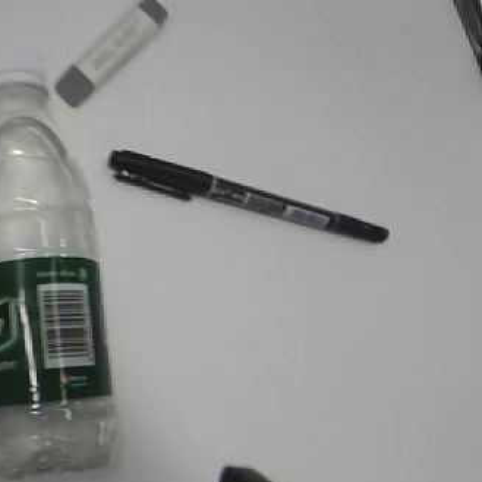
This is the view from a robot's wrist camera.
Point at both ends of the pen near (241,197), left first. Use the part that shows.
(108,163) and (388,235)
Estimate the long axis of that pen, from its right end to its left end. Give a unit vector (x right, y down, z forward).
x=-0.90, y=-0.26, z=-0.35
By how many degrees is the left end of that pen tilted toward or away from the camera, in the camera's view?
toward by 20°
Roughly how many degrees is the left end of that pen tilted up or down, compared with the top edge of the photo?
up by 15°
